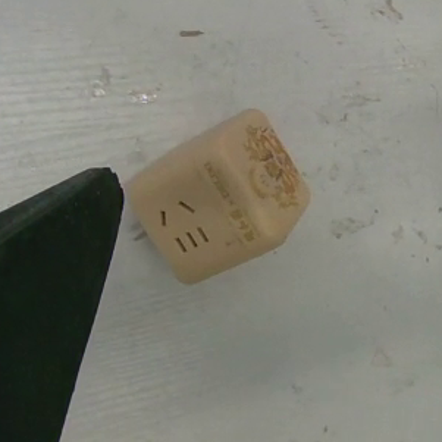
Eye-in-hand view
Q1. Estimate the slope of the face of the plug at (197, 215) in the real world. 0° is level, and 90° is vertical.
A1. 43°.

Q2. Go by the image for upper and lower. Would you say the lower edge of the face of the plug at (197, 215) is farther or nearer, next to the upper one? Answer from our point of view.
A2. Farther.

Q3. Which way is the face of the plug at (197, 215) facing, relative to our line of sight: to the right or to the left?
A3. To the left.

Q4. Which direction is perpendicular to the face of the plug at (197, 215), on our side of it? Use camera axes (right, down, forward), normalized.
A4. (-0.39, 0.40, -0.83)

